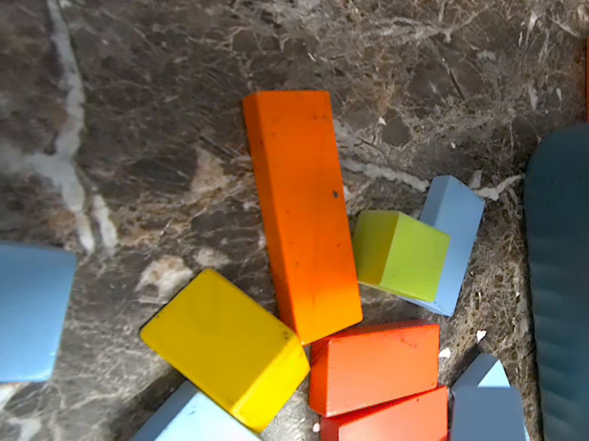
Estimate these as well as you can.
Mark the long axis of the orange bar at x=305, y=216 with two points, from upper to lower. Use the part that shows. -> x=281, y=90 and x=327, y=338
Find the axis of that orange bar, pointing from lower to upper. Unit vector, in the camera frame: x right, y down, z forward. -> x=-0.18, y=-0.98, z=-0.08
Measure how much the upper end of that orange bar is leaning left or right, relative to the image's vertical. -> Left by 11°
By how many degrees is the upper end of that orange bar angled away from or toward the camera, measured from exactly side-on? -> Toward the camera by 5°
